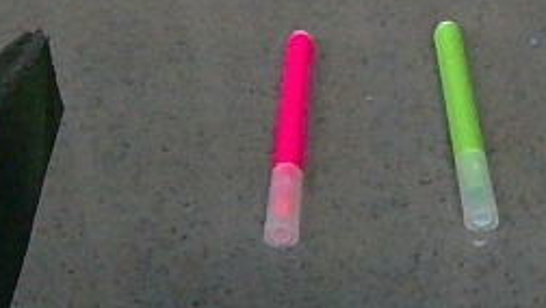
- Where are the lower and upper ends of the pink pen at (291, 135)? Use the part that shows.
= (280, 247) and (301, 31)
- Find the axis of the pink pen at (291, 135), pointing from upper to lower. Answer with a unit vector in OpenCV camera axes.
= (-0.09, 0.75, -0.66)
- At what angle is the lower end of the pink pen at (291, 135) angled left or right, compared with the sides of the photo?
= Left by 6 deg.
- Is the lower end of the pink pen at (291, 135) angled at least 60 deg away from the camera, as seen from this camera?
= No.
